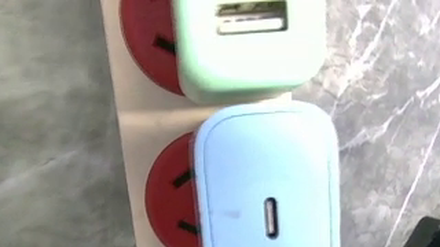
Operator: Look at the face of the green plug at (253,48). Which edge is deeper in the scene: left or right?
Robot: right
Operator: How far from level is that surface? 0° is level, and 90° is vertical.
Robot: 37 deg
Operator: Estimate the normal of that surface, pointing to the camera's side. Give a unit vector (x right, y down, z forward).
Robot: x=0.14, y=-0.05, z=-0.99
